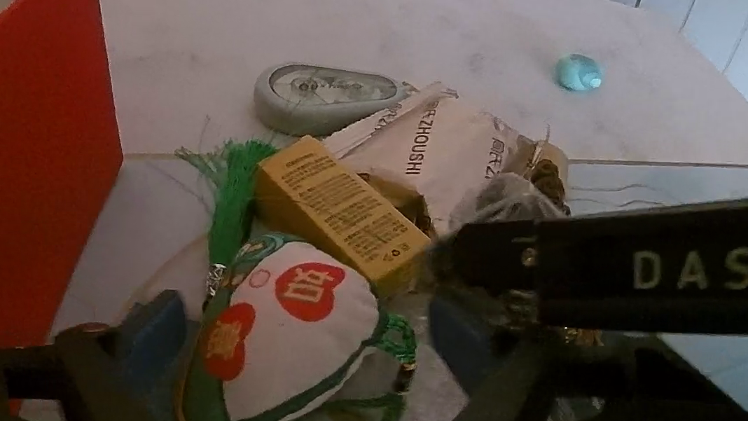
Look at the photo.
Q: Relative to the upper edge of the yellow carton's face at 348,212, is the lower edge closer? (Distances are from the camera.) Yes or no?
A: yes
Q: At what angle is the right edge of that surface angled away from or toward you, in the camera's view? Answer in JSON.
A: {"direction": "away", "degrees": 7}
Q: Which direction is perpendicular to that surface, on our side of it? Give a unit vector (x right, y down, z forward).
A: [0.13, -0.61, -0.78]
